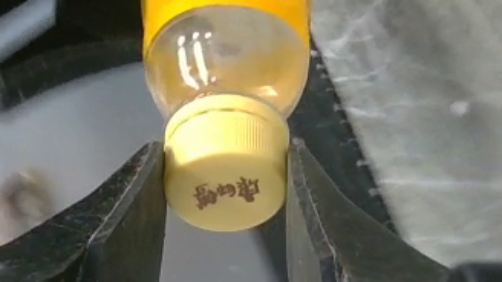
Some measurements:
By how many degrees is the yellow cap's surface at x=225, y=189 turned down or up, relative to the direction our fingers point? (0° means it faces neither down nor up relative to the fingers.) 21° up
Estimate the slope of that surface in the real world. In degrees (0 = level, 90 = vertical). 45°
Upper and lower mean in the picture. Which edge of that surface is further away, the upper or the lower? Lower
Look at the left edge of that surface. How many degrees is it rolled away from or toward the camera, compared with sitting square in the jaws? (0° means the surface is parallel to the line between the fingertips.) 1° toward
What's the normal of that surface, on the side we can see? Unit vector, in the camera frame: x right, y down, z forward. x=0.01, y=0.57, z=-0.82
